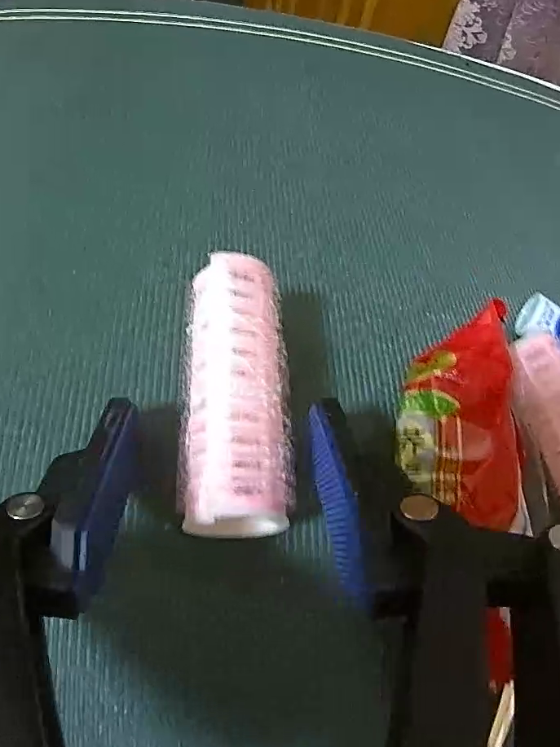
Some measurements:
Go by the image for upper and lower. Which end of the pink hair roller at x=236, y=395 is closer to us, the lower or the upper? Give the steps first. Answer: Ends: upper x=236, y=251; lower x=234, y=538
Axis, lower to upper (right, down, forward): [-0.05, -0.86, 0.50]
Result: lower
